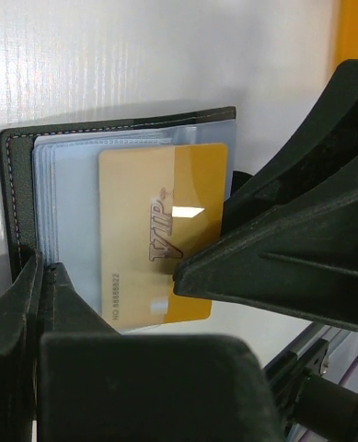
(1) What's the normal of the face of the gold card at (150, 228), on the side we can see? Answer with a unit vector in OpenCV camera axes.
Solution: x=0.41, y=0.27, z=-0.87
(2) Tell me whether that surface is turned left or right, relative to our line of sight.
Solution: right
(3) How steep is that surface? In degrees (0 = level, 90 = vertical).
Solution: 31°
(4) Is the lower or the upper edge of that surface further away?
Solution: lower
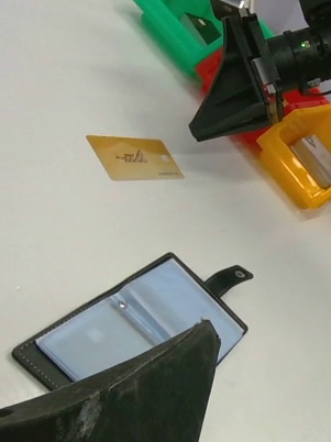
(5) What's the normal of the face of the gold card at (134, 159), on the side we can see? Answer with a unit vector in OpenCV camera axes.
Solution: x=0.45, y=-0.59, z=-0.67
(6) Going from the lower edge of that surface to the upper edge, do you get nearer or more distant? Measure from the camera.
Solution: more distant
